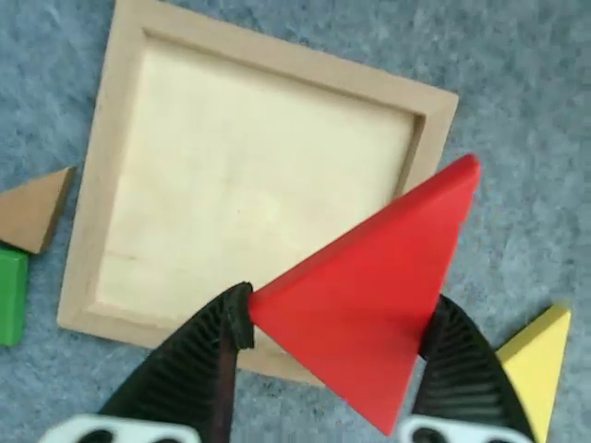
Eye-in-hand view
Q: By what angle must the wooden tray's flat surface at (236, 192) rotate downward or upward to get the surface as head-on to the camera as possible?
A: turn it 8 degrees upward
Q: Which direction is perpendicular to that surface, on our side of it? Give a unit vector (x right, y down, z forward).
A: [0.03, 0.20, -0.98]
